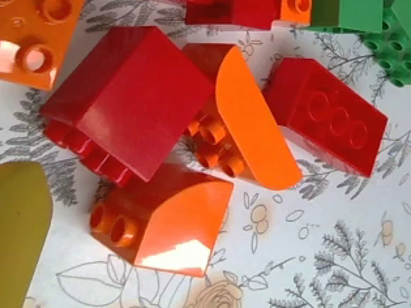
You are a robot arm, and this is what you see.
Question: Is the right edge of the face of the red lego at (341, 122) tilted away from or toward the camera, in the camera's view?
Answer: Away from the camera

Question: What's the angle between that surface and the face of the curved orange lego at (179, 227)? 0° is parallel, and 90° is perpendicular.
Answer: 1 degree

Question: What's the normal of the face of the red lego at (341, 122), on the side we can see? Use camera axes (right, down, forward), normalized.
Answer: [0.55, 0.16, -0.82]

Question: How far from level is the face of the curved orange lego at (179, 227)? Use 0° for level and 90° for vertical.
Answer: 0 degrees

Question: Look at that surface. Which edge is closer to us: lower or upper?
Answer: The upper edge

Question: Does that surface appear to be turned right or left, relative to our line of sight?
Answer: Right

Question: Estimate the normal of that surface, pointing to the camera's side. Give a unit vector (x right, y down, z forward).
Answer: [0.56, 0.18, -0.81]

